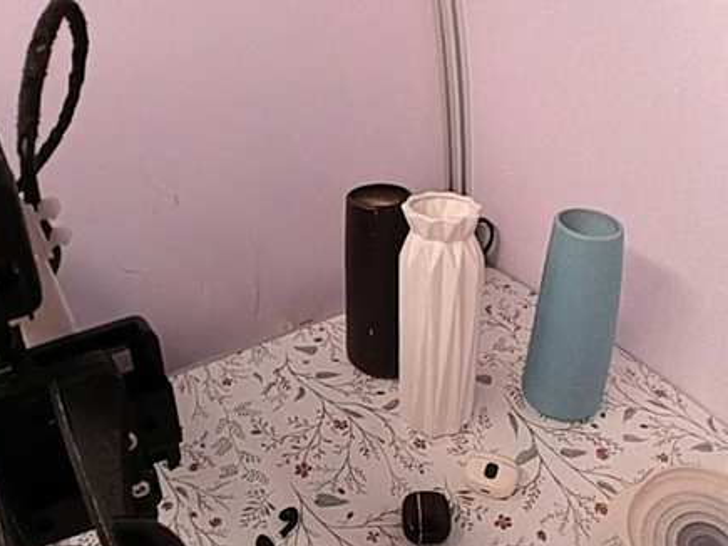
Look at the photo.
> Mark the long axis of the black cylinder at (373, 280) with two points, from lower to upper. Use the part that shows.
(368, 376) and (375, 184)
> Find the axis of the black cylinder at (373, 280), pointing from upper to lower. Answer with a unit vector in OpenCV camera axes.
x=-0.03, y=0.90, z=0.44
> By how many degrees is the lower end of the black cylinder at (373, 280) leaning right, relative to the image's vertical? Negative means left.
-2
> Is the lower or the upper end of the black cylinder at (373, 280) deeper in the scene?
lower
